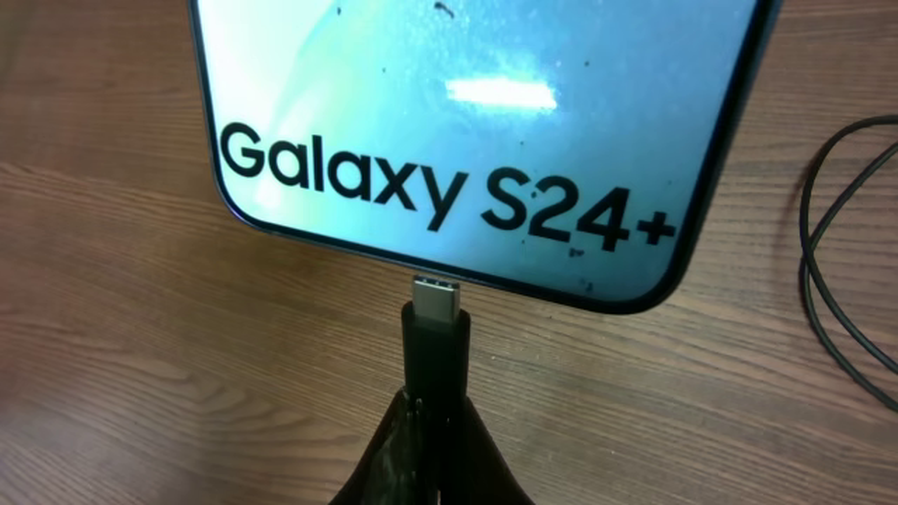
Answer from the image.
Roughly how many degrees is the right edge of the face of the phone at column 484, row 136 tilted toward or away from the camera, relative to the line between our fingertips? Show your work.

Normal (right, down, forward): (-0.29, 0.39, -0.87)
Line between the fingertips: (1.00, 0.01, 0.00)
Result: toward by 17 degrees

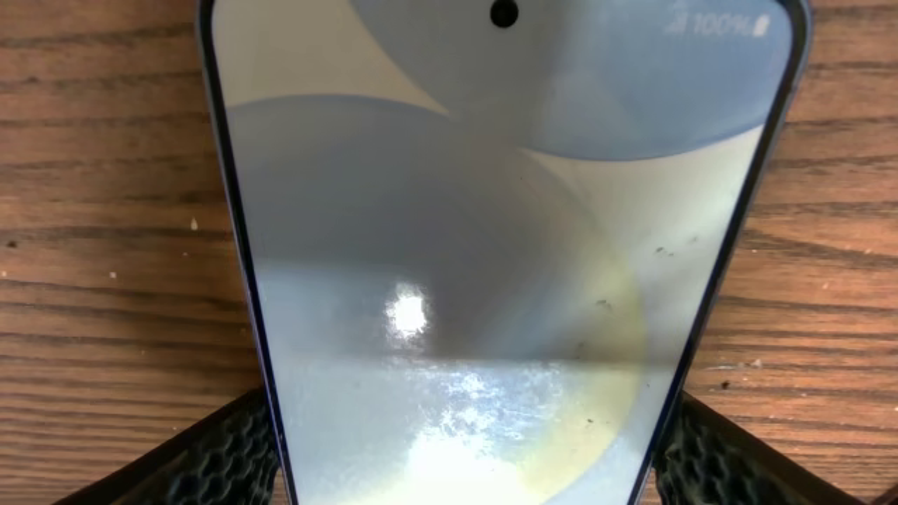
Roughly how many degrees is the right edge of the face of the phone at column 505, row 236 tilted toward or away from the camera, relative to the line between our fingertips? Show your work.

Normal (right, down, forward): (-0.02, 0.44, -0.90)
Line between the fingertips: (1.00, 0.01, 0.00)
Result: toward by 1 degree

